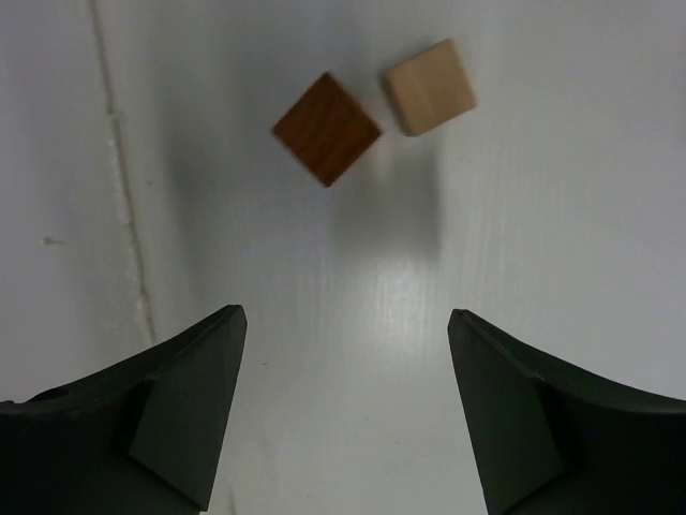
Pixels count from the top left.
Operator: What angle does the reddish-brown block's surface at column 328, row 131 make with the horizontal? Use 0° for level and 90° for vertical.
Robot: 1 degree
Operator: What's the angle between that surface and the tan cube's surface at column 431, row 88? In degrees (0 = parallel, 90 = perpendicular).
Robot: 1 degree
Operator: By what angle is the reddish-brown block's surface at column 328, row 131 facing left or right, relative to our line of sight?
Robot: left by 3 degrees
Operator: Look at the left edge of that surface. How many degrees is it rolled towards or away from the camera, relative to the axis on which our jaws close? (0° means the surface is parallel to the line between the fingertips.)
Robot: away from the camera by 1 degree
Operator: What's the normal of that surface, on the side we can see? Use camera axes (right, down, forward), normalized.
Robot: (-0.03, 0.27, -0.96)
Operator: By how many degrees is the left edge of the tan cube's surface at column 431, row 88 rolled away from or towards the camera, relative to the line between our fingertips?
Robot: 0 degrees
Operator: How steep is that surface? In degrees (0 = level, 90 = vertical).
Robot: 0 degrees
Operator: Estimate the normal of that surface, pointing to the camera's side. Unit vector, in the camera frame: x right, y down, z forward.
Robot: (-0.01, 0.28, -0.96)
